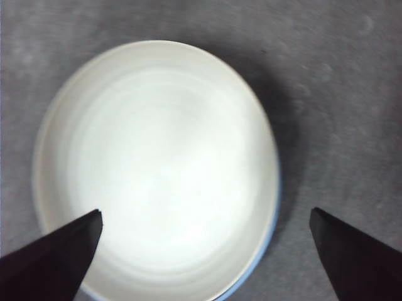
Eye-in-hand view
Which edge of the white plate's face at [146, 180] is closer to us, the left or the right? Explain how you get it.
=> Normal (right, down, forward): (-0.30, -0.06, -0.95)
Result: the right edge
